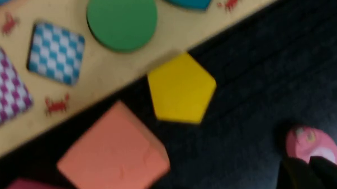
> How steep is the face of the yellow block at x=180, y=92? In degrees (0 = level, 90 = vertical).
8°
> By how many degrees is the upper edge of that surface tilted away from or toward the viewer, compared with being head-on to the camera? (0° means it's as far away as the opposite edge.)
away from the viewer by 3°
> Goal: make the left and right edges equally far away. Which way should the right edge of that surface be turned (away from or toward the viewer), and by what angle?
turn it toward the viewer by 3°
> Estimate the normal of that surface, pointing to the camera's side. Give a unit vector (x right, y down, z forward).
x=0.01, y=-0.04, z=-1.00
